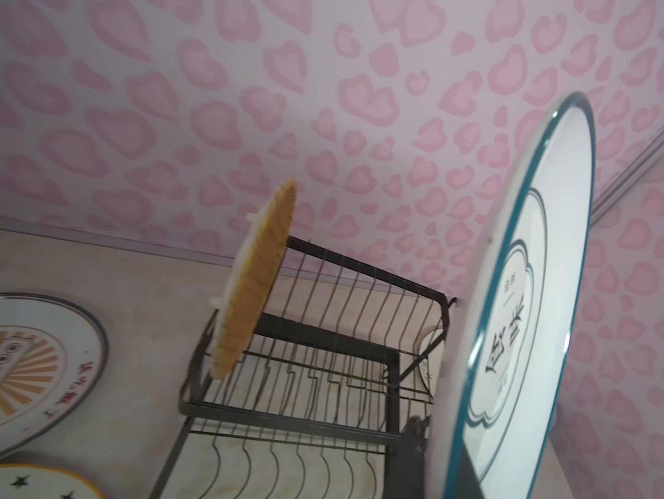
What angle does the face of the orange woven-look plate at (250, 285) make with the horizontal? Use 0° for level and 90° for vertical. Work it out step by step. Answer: Normal (right, down, forward): [0.94, 0.33, -0.05]
Up: [0.30, -0.69, -0.66]
Result: 85 degrees
